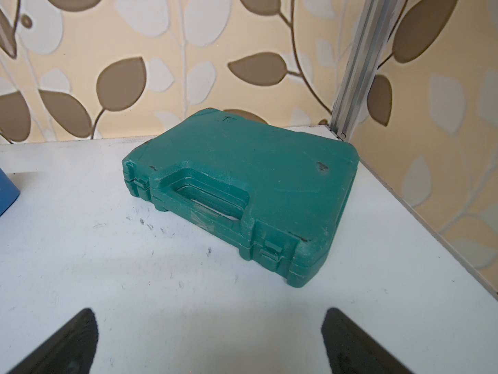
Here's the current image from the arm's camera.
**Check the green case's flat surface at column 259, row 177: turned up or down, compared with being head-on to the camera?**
up

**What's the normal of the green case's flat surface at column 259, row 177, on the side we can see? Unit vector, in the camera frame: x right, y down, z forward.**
[0.07, -0.77, -0.63]

